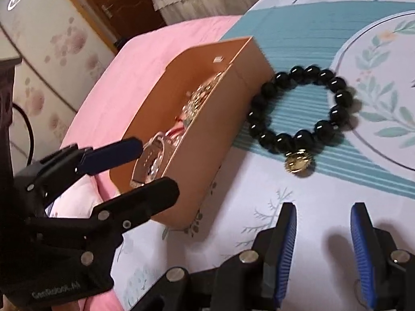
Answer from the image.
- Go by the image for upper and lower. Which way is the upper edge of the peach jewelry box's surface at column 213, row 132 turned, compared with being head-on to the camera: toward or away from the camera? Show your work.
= Normal (right, down, forward): (0.59, 0.22, -0.78)
Result: Toward the camera
